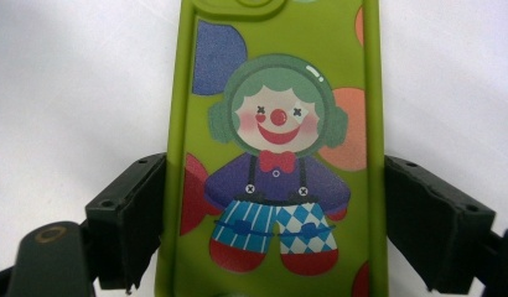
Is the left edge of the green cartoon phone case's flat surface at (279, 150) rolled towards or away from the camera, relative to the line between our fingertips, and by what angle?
2° away

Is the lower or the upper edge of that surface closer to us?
lower

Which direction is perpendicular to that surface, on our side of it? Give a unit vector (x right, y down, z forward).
(0.01, -0.16, -0.99)

